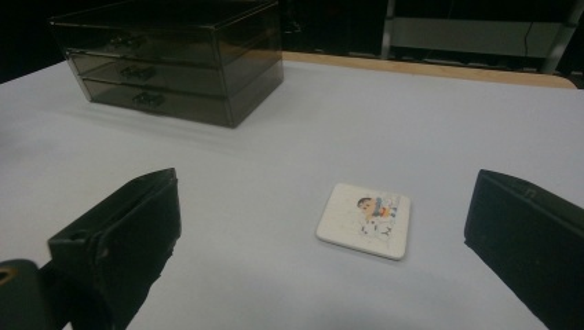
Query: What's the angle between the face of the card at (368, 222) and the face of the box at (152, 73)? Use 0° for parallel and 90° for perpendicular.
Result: 88°
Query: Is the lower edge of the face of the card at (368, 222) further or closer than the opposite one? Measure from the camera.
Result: closer
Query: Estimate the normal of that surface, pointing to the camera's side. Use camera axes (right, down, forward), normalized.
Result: x=-0.08, y=-0.78, z=-0.63
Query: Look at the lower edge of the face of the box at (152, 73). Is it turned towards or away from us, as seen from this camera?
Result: away from us
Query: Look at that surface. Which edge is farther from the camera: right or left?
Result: the left edge
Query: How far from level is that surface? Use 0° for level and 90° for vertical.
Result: 88°
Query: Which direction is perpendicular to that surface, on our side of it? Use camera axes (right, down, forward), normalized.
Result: x=-0.42, y=0.57, z=-0.71
